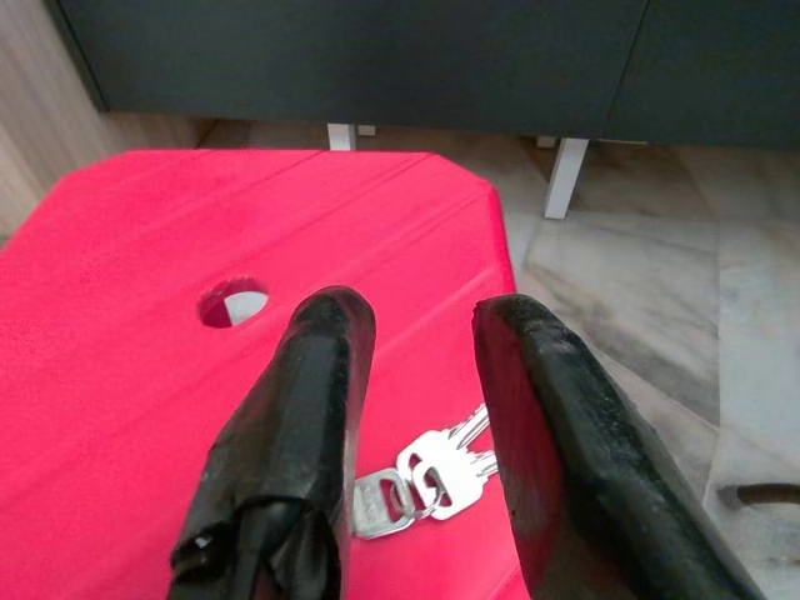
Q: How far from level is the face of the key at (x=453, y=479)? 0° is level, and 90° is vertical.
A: 4 degrees
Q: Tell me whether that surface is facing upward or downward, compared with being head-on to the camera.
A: Upward
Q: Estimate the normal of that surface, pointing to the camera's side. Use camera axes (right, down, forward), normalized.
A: x=0.02, y=-0.65, z=-0.76
